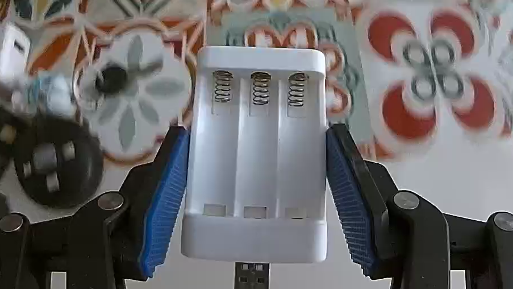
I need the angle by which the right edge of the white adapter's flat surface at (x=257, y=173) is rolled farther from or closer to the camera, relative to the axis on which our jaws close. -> Closer by 1°.
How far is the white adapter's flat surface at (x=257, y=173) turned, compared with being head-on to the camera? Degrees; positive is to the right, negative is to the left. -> -1
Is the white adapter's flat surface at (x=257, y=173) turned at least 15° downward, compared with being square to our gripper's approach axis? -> No.
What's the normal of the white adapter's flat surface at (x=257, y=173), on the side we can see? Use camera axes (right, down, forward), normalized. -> (-0.02, -0.04, -1.00)
